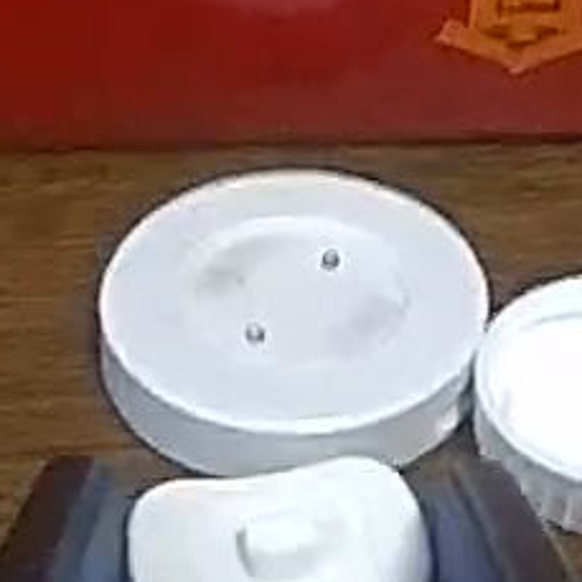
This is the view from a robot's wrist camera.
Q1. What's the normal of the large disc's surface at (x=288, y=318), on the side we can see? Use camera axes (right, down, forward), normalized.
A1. x=0.00, y=-0.74, z=-0.68

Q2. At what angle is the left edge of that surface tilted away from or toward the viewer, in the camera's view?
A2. 0 degrees.

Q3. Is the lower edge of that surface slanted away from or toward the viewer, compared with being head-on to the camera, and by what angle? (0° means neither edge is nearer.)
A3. 47 degrees toward the viewer.

